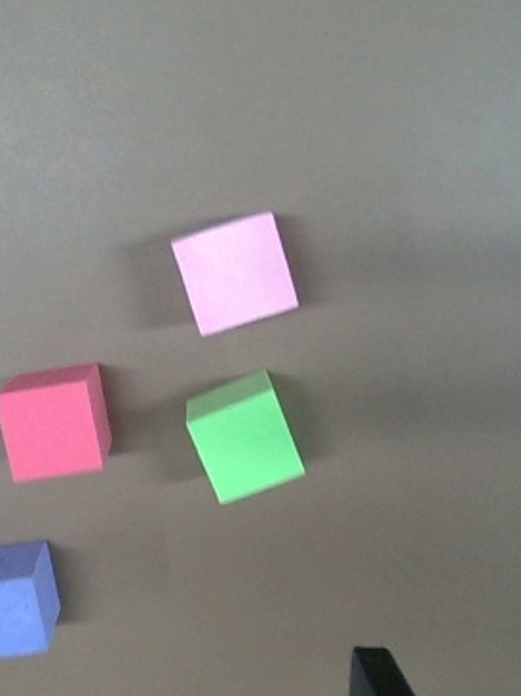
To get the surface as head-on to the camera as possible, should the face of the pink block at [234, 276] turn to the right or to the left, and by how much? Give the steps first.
Normal (right, down, forward): [0.13, 0.17, -0.98]
Result: turn it left by 5 degrees

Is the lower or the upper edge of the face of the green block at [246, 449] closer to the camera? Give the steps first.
Normal (right, down, forward): [0.12, 0.18, -0.98]
Result: upper

